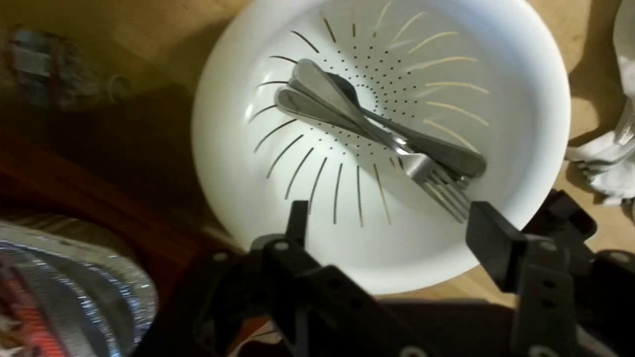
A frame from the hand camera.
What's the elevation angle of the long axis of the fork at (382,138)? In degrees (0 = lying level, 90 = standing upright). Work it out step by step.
Ends: left (293,68); right (474,211)
Axis, right to left (right, down, forward): [-0.78, -0.62, 0.03]
Up: [-0.03, 0.46, -0.89]
Result: 17°

